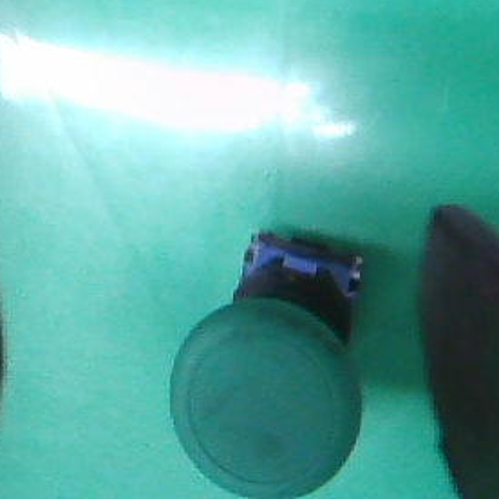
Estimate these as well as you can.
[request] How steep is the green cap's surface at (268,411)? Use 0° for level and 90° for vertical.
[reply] 3°
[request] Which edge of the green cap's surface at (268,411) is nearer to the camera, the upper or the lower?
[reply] upper
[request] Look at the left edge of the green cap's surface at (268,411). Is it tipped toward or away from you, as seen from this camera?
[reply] away
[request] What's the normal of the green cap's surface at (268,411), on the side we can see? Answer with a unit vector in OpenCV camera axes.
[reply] (-0.17, 0.18, -0.97)
